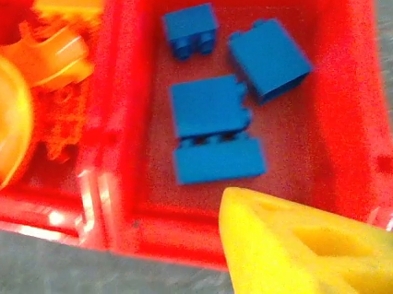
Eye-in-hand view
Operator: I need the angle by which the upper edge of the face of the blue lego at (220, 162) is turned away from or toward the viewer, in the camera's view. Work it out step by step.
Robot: Normal (right, down, forward): (0.02, -0.14, -0.99)
Result: away by 6 degrees
